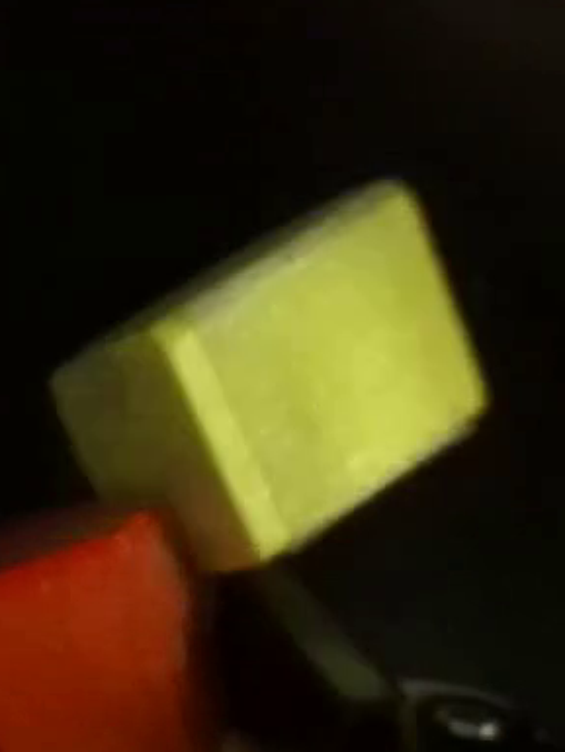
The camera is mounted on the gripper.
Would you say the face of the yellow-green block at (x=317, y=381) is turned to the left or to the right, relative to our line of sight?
right
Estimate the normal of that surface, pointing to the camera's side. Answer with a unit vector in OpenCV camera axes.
x=0.58, y=-0.03, z=-0.81
